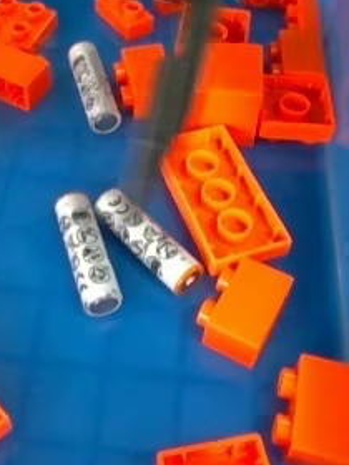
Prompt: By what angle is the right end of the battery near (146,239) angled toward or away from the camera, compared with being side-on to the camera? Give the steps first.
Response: Ends: right (192,284); left (101,195)
Axis, left to right (right, down, forward): x=0.67, y=0.62, z=-0.40
Result: 25° toward the camera

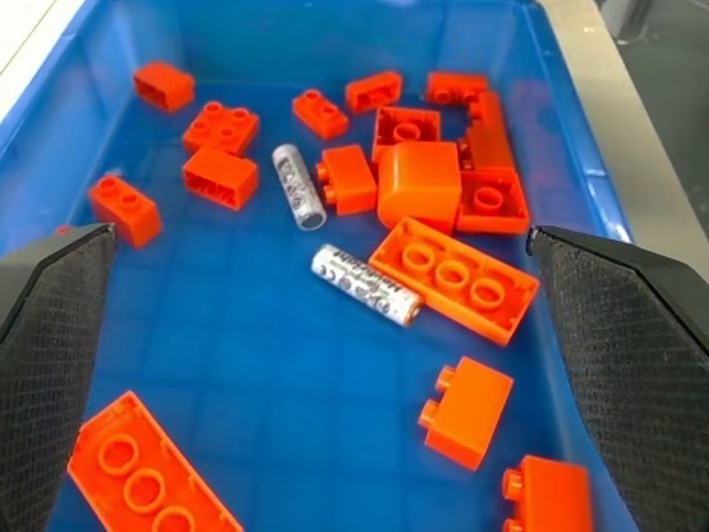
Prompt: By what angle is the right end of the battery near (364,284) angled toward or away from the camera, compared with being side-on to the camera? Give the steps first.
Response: Ends: right (414,315); left (315,253)
Axis, left to right (right, down, forward): x=0.81, y=0.50, z=-0.32
Result: 17° toward the camera

